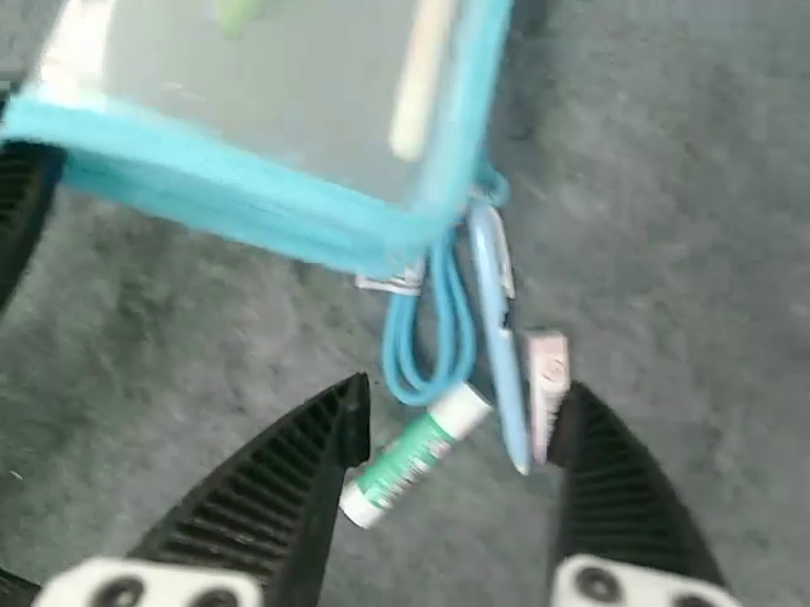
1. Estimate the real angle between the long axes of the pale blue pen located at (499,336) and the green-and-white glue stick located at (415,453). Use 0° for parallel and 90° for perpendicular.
56 degrees.
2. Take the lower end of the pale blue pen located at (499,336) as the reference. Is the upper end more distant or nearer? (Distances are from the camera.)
Nearer.
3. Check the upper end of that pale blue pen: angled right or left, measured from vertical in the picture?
Left.
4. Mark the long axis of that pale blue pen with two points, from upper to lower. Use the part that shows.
(477,203) and (522,474)
